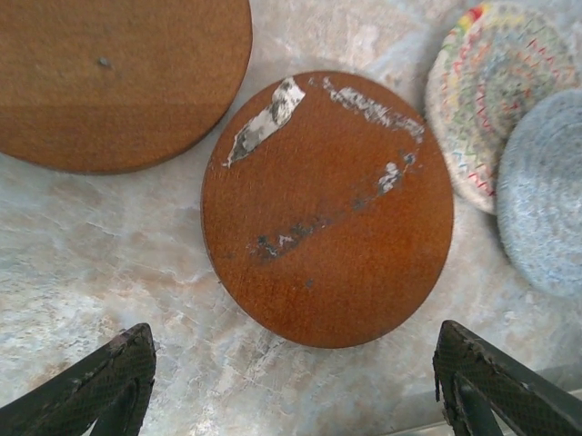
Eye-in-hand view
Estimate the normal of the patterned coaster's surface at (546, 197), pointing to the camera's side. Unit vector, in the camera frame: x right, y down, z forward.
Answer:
x=0.33, y=0.03, z=-0.94
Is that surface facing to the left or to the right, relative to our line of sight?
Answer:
to the right
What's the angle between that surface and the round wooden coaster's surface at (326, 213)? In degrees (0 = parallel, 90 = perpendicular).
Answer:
4 degrees
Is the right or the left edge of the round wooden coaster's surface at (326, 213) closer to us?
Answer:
the left edge
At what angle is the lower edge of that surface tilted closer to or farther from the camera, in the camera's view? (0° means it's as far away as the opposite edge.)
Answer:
3 degrees closer to the camera
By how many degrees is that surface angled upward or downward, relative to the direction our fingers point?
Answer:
29 degrees upward
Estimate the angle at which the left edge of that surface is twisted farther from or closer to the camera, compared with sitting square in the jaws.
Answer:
19 degrees closer to the camera
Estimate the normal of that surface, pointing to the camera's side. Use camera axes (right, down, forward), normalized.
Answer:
x=0.32, y=-0.04, z=-0.95
